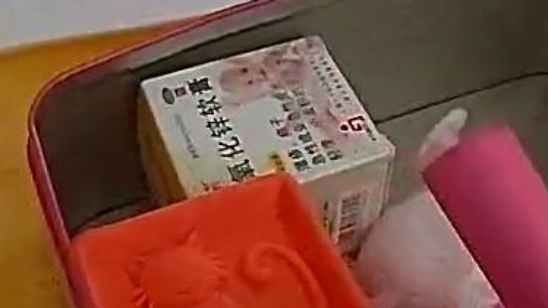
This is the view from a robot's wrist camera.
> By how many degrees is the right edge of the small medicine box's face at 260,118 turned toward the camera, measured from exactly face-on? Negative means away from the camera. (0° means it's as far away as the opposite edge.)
0
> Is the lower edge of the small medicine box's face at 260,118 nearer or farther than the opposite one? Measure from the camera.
Nearer
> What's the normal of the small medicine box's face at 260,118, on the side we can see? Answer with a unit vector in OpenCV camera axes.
(0.01, -0.65, -0.76)
